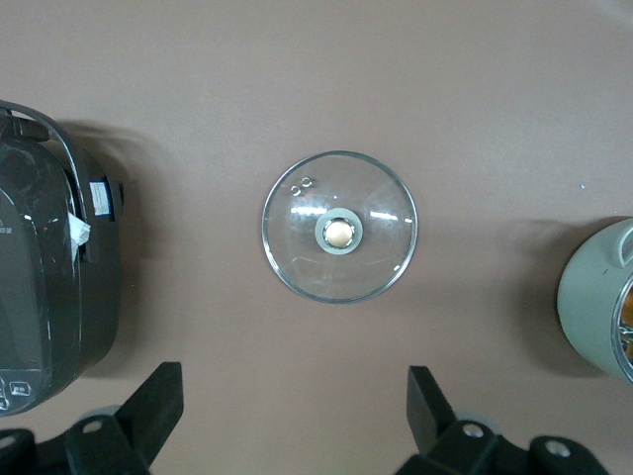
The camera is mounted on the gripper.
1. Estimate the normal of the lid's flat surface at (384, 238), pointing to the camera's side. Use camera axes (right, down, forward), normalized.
[-0.03, 0.13, -0.99]
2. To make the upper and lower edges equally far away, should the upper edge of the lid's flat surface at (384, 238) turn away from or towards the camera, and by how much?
turn it 8 degrees away from the camera
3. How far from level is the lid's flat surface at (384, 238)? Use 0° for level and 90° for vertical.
0 degrees
